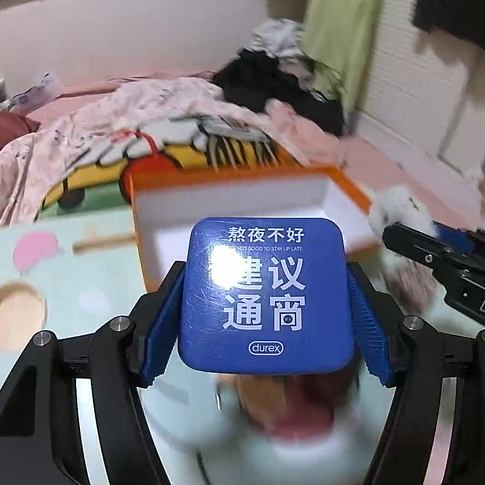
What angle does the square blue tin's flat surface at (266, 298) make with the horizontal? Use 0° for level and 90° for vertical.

16 degrees

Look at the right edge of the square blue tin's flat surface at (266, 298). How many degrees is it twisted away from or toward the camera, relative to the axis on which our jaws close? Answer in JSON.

{"direction": "away", "degrees": 3}

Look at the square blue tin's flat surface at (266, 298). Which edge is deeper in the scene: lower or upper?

The upper edge

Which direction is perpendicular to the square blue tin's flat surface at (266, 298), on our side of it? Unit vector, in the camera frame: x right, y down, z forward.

x=0.01, y=-0.47, z=-0.88

